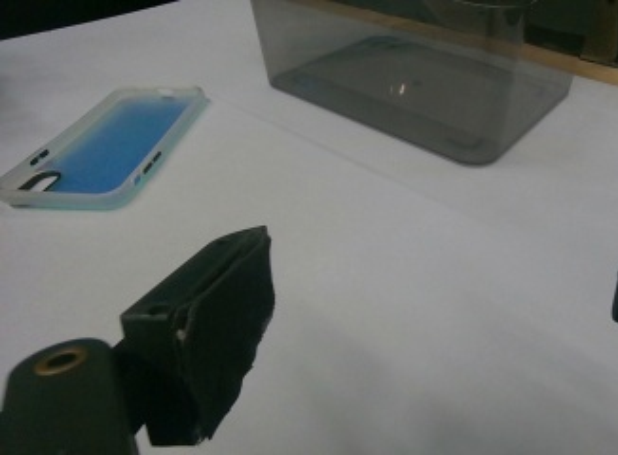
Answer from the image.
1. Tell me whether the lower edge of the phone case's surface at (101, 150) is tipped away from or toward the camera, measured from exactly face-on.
Toward.
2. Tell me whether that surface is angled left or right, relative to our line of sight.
Left.
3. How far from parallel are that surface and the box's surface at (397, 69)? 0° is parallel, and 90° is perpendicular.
90°.
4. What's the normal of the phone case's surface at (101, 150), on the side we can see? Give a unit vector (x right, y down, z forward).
[-0.16, -0.74, -0.65]
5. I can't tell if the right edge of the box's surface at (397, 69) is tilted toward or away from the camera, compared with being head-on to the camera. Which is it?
Toward.
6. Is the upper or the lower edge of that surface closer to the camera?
Upper.
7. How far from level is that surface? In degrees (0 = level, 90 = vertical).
90°.
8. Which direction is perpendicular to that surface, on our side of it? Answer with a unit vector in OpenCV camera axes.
[-0.72, 0.55, -0.43]
